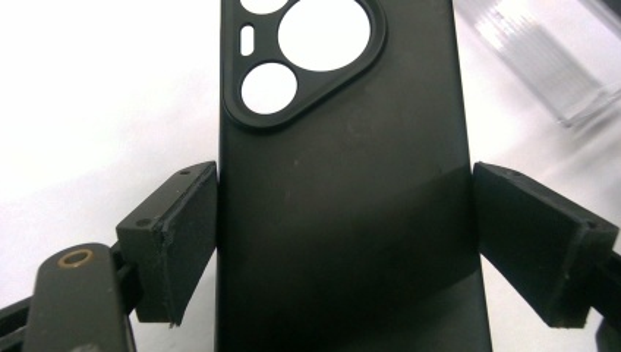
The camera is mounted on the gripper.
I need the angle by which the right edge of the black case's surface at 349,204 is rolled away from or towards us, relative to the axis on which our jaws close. 3 degrees towards us
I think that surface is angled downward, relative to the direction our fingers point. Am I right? nope
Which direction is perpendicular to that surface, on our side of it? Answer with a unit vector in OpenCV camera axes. [-0.06, -0.15, -0.99]
